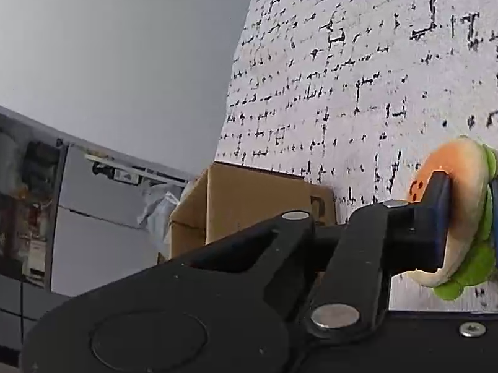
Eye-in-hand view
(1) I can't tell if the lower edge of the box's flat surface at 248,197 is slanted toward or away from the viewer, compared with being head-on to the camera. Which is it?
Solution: Toward
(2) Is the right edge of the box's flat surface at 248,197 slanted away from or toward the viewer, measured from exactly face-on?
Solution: Away
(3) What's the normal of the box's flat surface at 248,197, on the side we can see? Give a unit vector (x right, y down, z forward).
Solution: x=0.26, y=-0.35, z=-0.90
